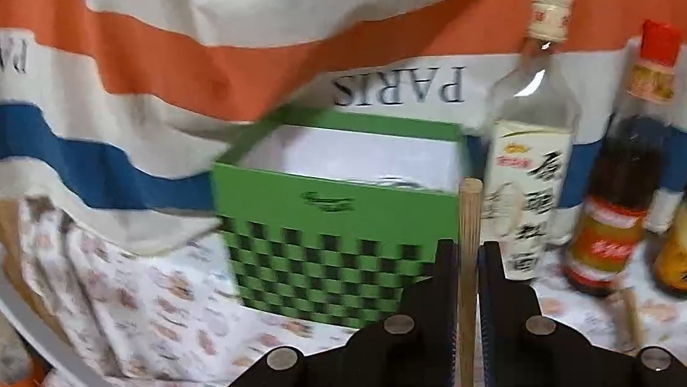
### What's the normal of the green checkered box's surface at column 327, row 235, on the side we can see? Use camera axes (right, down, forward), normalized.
x=-0.23, y=0.48, z=-0.84

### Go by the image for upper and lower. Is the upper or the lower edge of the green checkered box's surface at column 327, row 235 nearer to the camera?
upper

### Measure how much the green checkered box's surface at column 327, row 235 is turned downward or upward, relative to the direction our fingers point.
8 degrees down

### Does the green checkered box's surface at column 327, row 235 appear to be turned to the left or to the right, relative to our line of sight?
left

